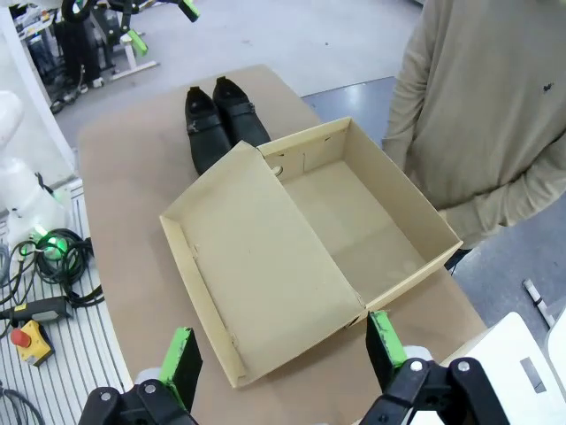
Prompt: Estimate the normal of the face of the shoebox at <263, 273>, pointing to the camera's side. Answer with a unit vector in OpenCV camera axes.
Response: (-0.48, -0.24, -0.84)

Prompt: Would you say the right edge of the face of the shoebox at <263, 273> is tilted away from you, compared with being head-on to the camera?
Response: no

